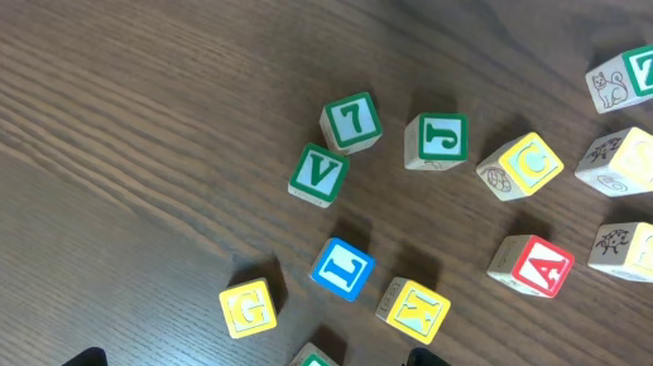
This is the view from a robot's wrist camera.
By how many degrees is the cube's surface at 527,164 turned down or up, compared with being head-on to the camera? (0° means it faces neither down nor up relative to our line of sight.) 13 degrees up.
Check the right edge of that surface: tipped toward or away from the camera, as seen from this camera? Away from the camera.
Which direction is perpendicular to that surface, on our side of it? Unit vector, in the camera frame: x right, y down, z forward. (0.13, -0.17, -0.98)
